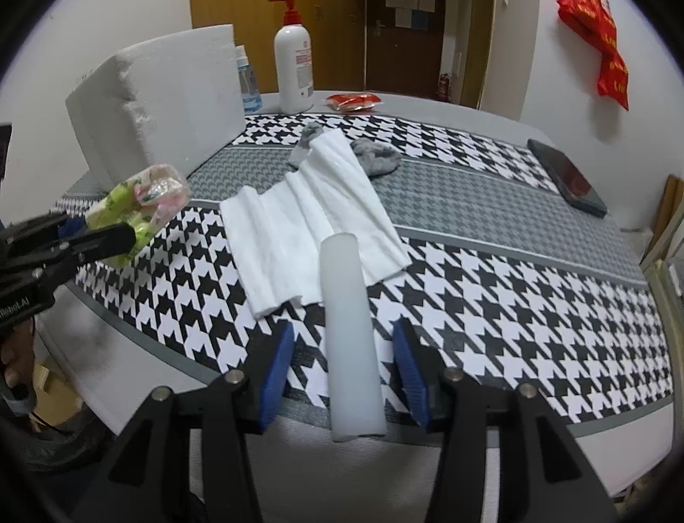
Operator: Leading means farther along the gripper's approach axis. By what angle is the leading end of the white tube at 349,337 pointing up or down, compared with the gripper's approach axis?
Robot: 36 degrees up.
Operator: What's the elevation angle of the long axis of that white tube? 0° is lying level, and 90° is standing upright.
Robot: 2 degrees.
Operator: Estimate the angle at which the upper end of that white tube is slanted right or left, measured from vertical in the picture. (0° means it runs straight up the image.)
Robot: 5 degrees left.
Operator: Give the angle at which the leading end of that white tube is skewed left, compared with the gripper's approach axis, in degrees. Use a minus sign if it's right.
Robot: 5
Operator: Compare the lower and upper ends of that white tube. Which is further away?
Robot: Upper.
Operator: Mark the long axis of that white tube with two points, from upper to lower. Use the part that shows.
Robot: 340,233 and 359,439
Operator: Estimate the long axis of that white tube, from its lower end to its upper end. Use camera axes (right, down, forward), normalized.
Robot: (-0.07, -0.78, 0.62)
